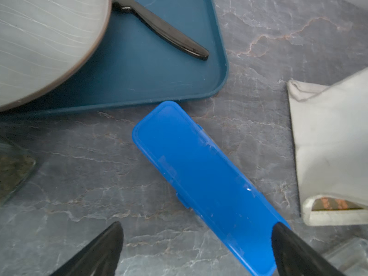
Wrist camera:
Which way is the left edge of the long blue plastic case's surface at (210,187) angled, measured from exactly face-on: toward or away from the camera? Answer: Toward
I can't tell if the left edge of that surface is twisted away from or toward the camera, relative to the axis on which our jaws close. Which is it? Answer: Toward
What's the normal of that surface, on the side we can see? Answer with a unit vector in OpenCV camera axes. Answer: x=0.08, y=-0.23, z=-0.97
